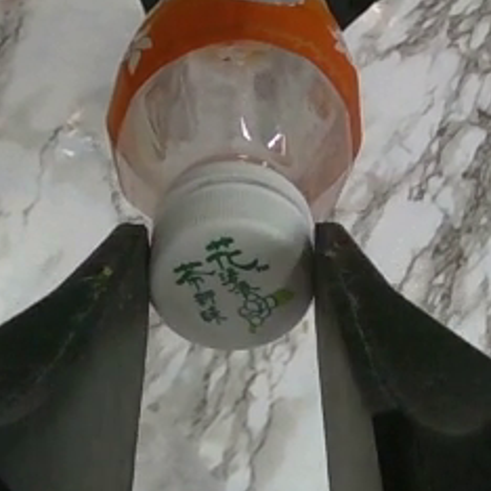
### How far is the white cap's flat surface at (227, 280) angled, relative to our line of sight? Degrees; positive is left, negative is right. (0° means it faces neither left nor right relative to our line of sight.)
0

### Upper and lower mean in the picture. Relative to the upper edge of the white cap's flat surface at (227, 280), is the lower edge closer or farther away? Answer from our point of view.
farther away

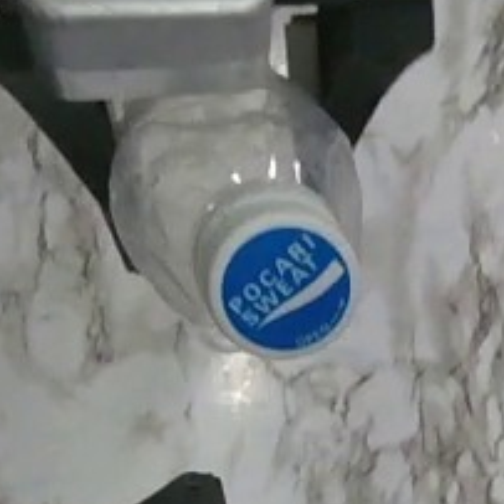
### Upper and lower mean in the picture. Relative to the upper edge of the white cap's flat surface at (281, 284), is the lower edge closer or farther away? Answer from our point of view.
farther away

